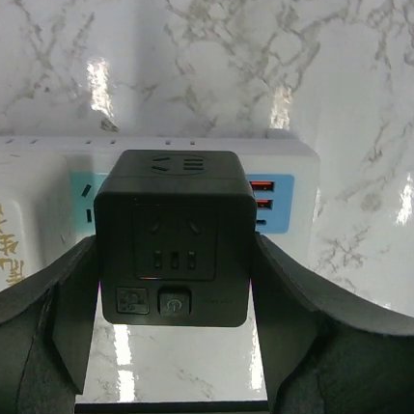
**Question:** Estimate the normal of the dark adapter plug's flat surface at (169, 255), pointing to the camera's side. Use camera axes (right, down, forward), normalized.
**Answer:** [0.04, 0.37, -0.93]

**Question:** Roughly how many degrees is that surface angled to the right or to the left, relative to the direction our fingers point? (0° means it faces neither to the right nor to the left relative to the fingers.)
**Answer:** 2 deg to the left

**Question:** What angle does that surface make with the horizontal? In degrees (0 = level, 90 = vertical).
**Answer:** 3 deg

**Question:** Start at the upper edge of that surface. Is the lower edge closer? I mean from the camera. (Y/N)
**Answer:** N

